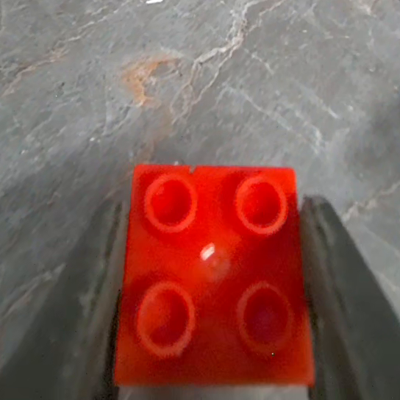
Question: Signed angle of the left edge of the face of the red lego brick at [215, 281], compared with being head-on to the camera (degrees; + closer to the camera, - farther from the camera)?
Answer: 2

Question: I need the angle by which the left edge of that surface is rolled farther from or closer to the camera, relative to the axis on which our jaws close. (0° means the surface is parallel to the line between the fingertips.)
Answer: 2° closer

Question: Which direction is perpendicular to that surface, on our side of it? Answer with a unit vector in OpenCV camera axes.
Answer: (0.00, -0.23, -0.97)

